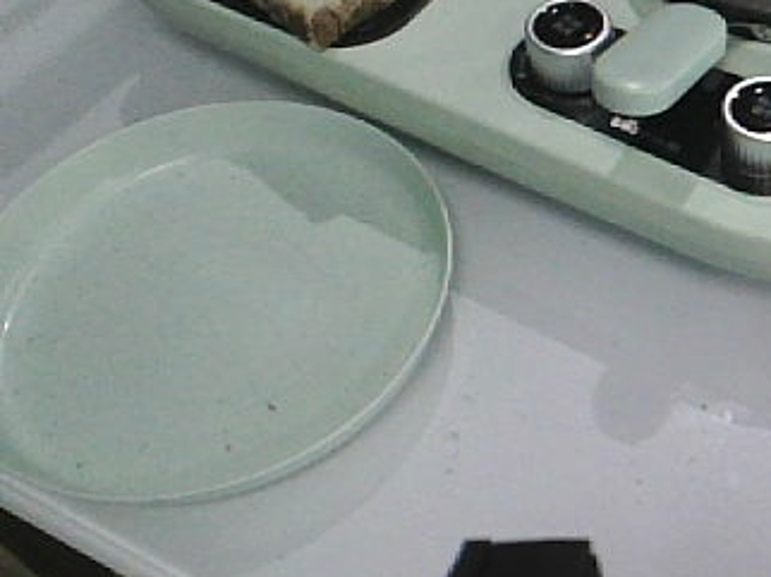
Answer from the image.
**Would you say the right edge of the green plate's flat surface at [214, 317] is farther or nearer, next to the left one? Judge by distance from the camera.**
nearer

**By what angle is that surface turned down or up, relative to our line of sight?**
up by 36 deg

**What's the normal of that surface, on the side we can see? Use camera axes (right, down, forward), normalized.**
(-0.26, -0.57, -0.78)

